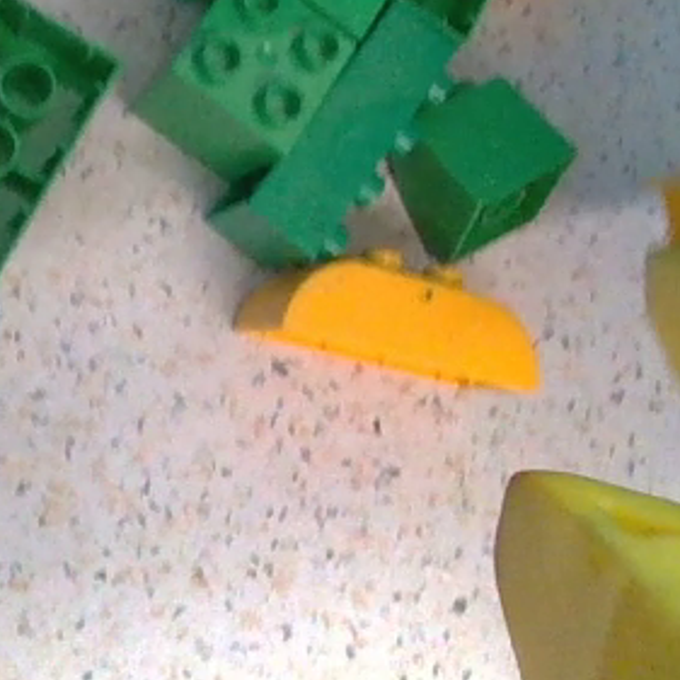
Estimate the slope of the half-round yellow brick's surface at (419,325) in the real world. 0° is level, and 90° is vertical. 3 degrees.
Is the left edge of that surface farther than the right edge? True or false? False.
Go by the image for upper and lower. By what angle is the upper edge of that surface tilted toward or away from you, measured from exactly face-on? 1 degree toward me.
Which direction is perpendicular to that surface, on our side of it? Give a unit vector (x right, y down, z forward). [0.42, 0.03, -0.91]
